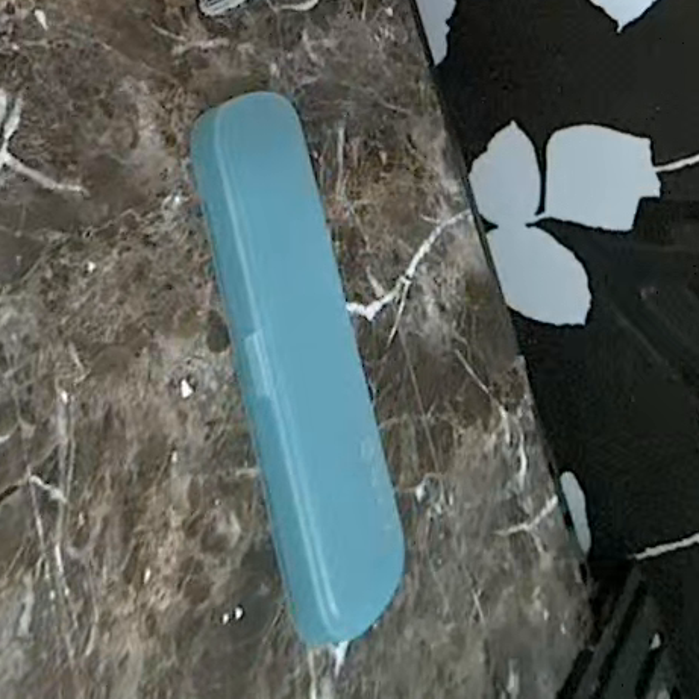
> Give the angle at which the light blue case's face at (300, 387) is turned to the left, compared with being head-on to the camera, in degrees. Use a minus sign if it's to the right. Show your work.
Normal (right, down, forward): x=0.81, y=-0.18, z=-0.56
Result: -53
